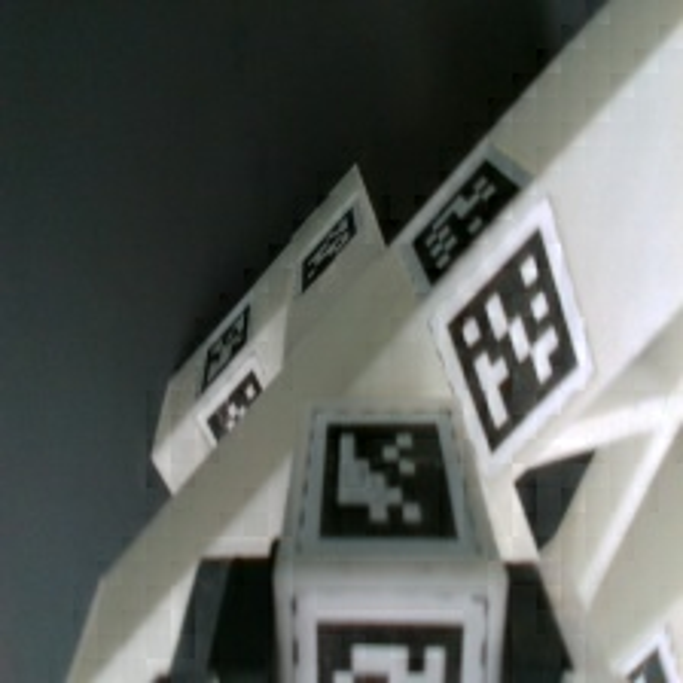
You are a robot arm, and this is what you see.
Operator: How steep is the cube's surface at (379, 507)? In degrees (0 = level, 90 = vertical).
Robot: 89 degrees
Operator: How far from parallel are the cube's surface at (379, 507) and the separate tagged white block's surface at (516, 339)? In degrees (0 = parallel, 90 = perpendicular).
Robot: 88 degrees
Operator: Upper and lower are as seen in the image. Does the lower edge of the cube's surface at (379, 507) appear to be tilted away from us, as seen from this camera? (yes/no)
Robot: no
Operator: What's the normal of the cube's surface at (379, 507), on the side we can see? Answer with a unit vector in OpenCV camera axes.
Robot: [0.00, -0.92, -0.39]
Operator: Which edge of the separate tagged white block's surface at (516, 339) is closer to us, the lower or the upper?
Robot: upper
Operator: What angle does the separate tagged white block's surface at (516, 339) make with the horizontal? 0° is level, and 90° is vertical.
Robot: 1 degree
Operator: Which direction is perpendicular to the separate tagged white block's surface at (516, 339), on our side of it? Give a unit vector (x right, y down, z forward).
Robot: [0.05, 0.35, -0.94]
